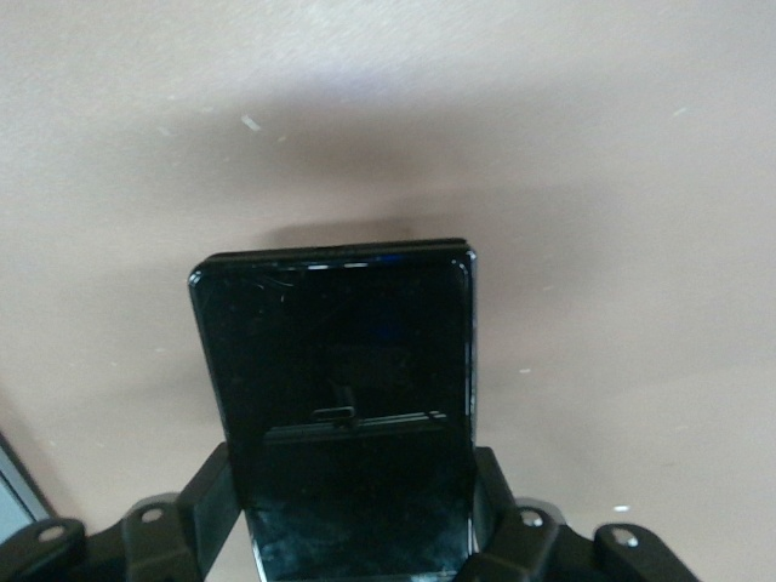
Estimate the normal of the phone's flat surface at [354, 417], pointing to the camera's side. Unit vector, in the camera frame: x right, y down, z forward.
x=-0.03, y=0.32, z=-0.95
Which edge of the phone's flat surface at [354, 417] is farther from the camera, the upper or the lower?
The lower edge.
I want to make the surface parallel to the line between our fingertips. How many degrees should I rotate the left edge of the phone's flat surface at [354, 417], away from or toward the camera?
Turn it toward the camera by 2°.
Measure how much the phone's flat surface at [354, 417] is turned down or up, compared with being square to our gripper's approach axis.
Down by 12°.
